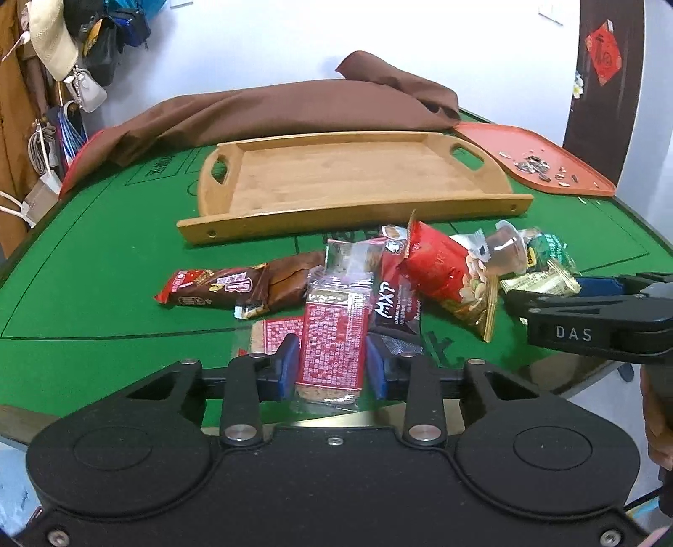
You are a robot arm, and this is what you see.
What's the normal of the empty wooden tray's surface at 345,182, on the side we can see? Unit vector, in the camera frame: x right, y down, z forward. (0.01, -0.77, -0.64)
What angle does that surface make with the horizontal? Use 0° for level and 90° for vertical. 1 deg
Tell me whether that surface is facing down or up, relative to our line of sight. up
